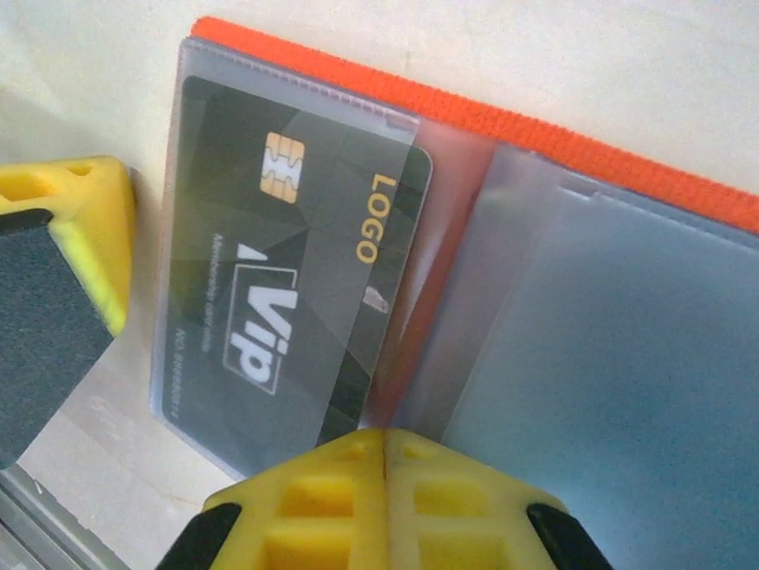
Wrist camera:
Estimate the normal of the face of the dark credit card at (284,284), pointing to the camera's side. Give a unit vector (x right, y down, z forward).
(-0.44, 0.26, -0.86)

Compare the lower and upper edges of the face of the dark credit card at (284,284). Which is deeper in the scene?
Lower.

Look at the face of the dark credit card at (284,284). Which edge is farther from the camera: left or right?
Left.

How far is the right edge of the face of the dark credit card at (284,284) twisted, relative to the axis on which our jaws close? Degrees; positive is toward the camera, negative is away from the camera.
26

